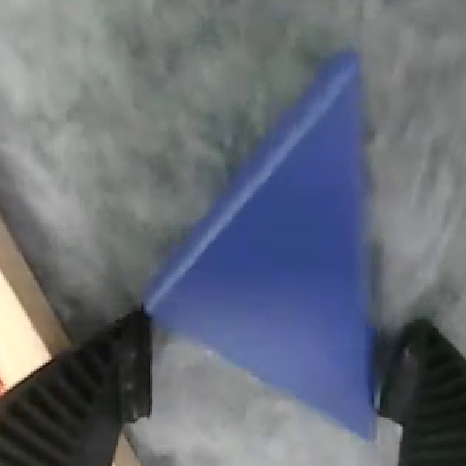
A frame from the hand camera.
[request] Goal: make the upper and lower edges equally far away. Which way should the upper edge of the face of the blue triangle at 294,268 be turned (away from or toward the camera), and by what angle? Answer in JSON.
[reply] {"turn": "away", "degrees": 36}
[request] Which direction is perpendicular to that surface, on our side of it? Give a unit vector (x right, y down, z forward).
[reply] (0.00, 0.54, -0.84)
